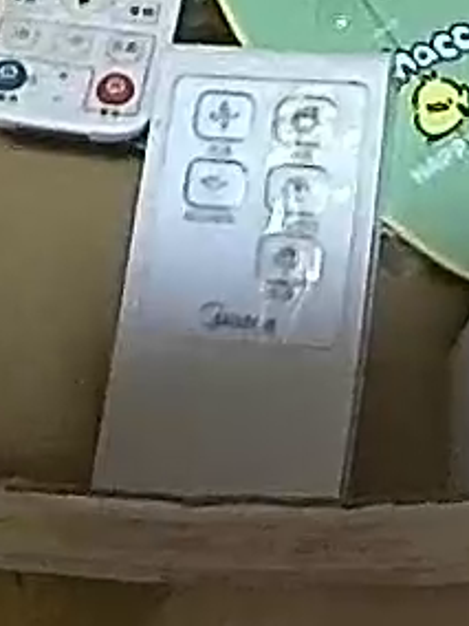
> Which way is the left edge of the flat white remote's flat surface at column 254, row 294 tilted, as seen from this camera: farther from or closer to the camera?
farther
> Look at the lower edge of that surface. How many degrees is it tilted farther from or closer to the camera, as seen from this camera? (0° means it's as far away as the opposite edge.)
closer by 6 deg
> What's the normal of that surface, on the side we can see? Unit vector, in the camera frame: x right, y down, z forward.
(-0.17, -0.10, -0.98)
